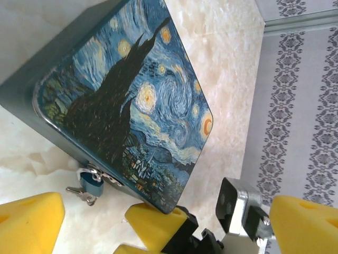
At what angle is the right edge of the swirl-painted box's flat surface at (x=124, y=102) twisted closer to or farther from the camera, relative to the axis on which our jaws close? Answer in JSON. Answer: {"direction": "farther", "degrees": 52}
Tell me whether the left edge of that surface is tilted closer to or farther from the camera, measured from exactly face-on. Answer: Closer.
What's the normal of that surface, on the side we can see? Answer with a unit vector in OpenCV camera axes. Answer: (0.80, 0.12, -0.59)
